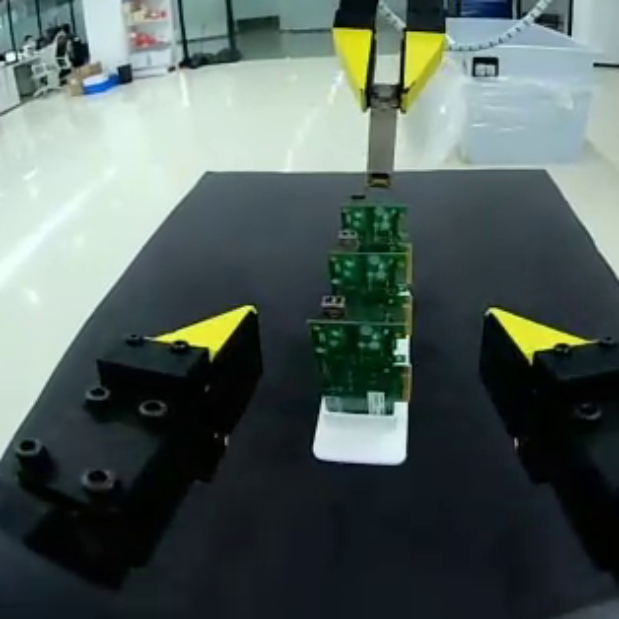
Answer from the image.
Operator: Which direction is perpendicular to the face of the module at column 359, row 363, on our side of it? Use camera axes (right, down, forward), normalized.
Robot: x=-0.18, y=0.69, z=-0.71
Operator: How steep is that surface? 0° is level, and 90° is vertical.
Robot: 89°.
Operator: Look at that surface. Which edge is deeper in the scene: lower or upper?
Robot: Lower.
